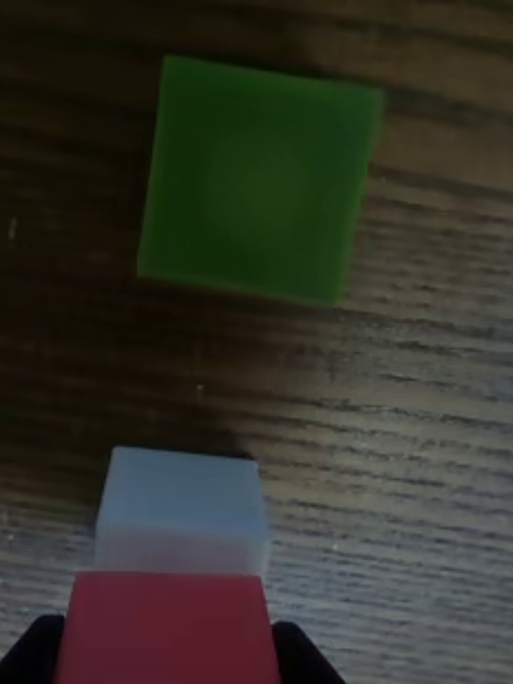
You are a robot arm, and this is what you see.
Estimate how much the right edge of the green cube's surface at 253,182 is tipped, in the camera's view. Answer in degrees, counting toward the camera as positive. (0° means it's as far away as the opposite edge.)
-3
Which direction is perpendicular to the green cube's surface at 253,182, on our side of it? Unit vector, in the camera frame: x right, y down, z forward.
[0.06, 0.29, -0.95]
